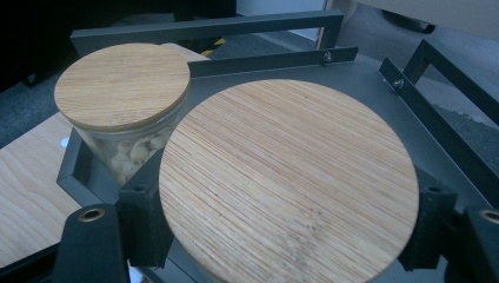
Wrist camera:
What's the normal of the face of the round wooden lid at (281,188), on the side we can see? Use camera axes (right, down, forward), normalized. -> x=-0.03, y=-0.56, z=-0.83
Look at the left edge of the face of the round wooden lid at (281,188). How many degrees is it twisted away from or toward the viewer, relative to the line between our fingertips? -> 2° away from the viewer
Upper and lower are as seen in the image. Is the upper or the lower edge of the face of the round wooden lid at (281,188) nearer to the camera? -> the lower edge
